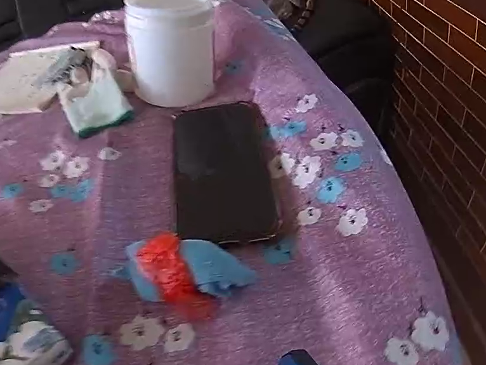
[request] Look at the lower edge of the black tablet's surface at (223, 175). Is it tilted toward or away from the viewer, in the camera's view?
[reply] toward the viewer
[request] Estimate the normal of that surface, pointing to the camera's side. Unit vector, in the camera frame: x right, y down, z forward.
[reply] x=-0.10, y=-0.70, z=-0.71
